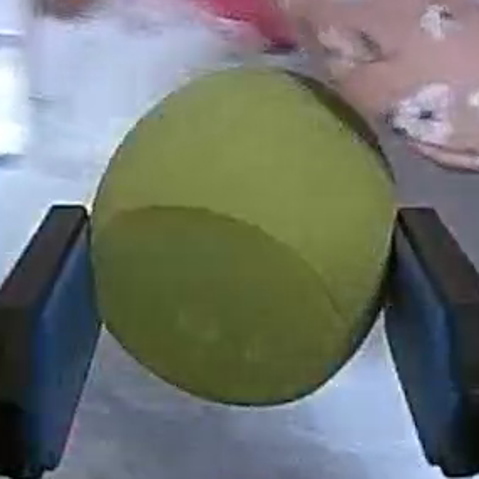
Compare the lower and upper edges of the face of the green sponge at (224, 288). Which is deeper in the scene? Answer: the lower edge
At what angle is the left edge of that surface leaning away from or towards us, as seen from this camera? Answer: away from us by 16 degrees
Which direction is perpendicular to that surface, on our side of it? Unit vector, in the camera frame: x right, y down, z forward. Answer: x=-0.24, y=0.45, z=-0.86
